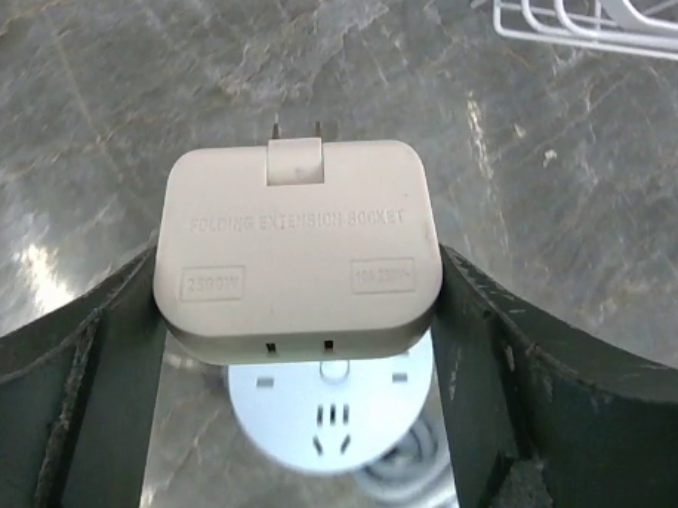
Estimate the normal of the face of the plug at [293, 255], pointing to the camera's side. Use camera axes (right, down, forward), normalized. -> [-0.01, -0.48, -0.88]
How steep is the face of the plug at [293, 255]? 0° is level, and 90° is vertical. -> 43 deg.
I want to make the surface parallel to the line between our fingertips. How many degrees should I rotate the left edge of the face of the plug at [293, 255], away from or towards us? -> Turn it 3 deg towards us.
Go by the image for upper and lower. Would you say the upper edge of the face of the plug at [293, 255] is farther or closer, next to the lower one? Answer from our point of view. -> Farther.
